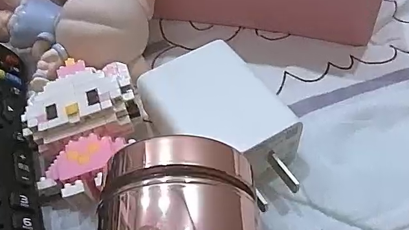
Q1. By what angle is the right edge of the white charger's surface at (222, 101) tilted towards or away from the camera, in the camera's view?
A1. 0 deg

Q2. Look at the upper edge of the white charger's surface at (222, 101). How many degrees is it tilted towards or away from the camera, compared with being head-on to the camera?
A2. away by 39 deg

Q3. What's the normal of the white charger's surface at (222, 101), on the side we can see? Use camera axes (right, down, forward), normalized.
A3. x=-0.04, y=-0.60, z=-0.80

